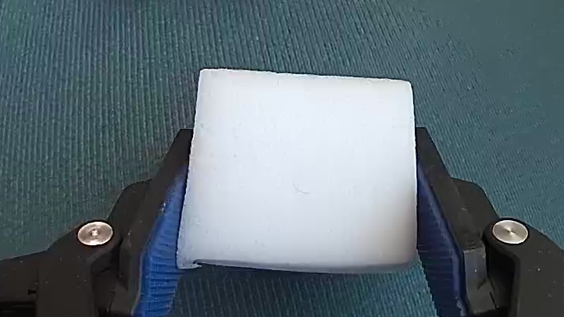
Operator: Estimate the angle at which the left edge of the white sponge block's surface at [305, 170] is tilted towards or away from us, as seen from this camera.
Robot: Towards us by 3 deg.
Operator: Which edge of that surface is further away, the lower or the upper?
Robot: The upper edge.
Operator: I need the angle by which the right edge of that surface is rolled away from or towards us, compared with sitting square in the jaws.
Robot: Away from us by 2 deg.
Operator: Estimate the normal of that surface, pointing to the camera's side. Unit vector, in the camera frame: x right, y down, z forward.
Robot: x=0.01, y=-0.30, z=-0.95
